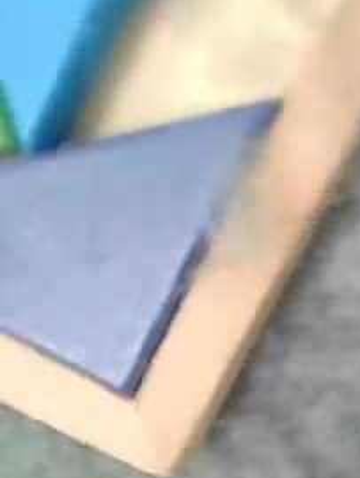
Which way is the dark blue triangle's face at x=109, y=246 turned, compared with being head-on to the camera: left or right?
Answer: Left
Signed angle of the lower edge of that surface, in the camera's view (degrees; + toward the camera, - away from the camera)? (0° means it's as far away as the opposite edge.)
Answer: -8
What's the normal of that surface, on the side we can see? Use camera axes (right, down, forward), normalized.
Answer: x=-0.43, y=0.11, z=-0.90
